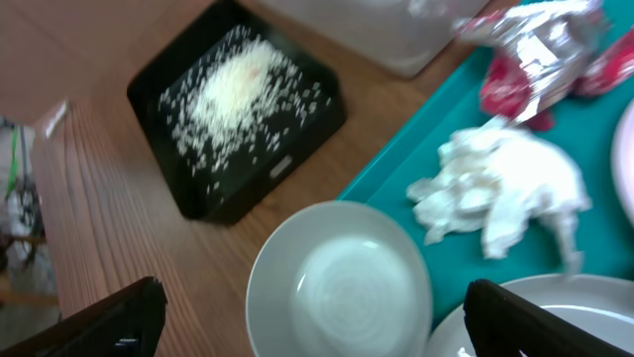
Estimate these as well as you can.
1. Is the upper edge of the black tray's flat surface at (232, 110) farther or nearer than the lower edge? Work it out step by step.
Normal (right, down, forward): (-0.38, -0.39, -0.84)
Result: Farther.
